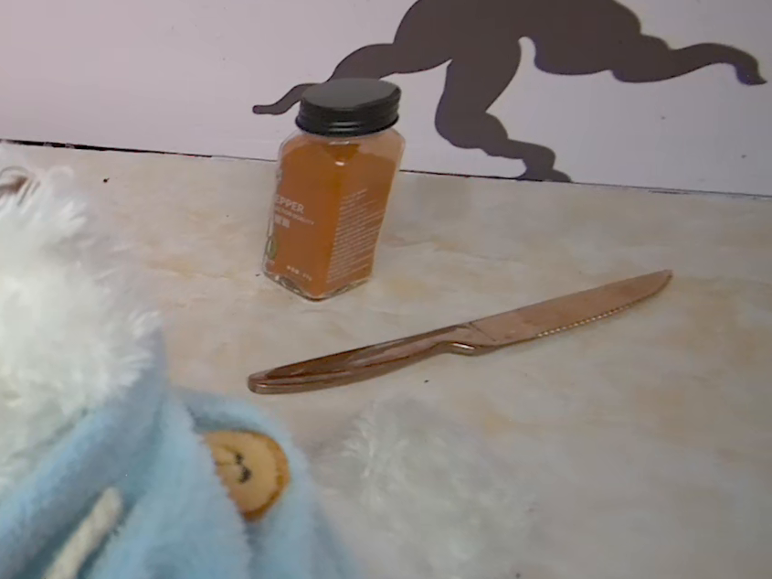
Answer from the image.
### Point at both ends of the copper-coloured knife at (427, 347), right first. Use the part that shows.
(678, 286) and (249, 390)

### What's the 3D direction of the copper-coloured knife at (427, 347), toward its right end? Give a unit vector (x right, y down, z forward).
(0.77, -0.21, 0.60)

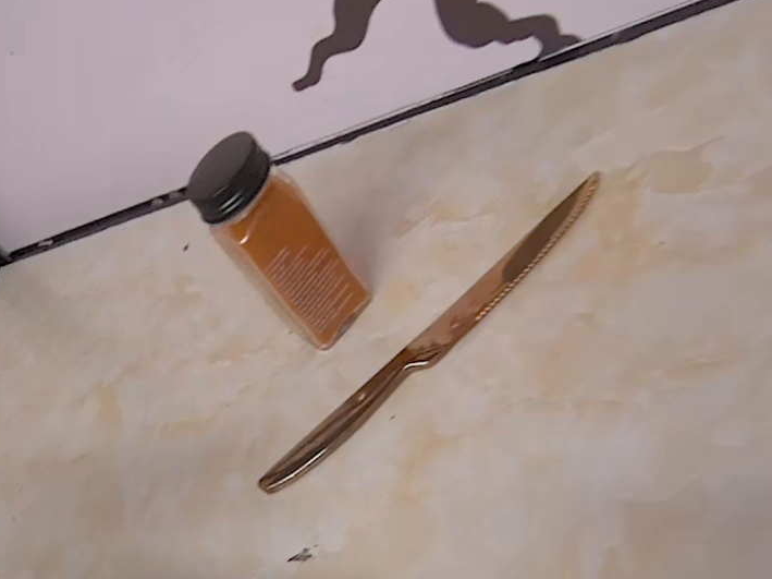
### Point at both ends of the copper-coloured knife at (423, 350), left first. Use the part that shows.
(265, 493) and (606, 183)

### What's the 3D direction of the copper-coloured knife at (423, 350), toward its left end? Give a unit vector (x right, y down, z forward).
(-0.76, 0.64, -0.11)

